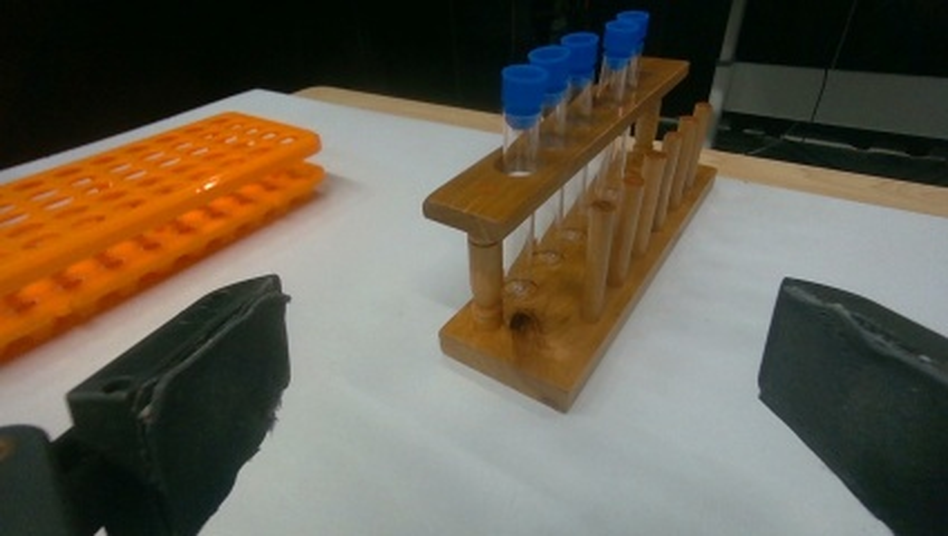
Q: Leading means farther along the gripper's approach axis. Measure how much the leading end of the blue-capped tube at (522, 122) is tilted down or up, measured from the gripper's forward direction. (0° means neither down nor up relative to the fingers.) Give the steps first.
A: Ends: lower (519, 175); upper (524, 65)
Axis, upper to lower (right, down, forward): x=0.02, y=0.76, z=0.65
Fingers: x=-0.01, y=-0.31, z=0.95
Result: Down by 68 degrees
